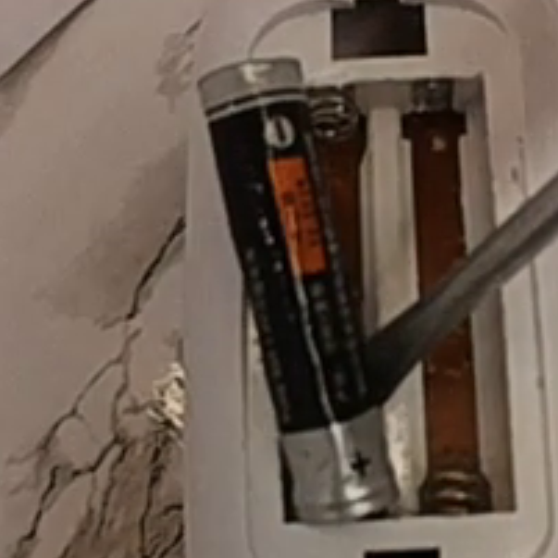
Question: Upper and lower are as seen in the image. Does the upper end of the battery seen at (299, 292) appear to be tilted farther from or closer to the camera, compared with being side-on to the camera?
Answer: Farther

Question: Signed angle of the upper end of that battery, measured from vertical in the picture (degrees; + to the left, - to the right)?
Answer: 13

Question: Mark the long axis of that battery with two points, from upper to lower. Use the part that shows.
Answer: (246, 62) and (355, 521)

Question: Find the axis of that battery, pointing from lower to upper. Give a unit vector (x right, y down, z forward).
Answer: x=-0.22, y=-0.95, z=0.20

